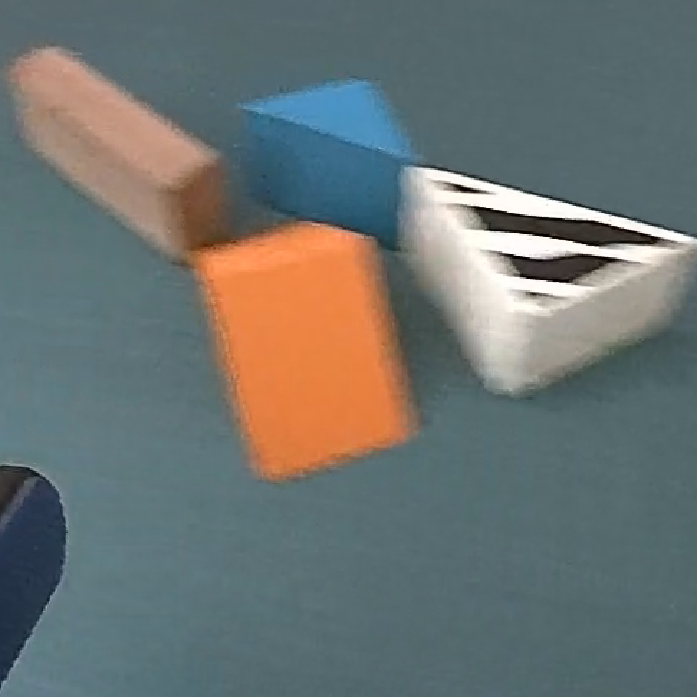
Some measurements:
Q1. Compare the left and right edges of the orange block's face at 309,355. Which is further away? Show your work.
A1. Normal (right, down, forward): [0.22, 0.22, -0.95]
Result: Right

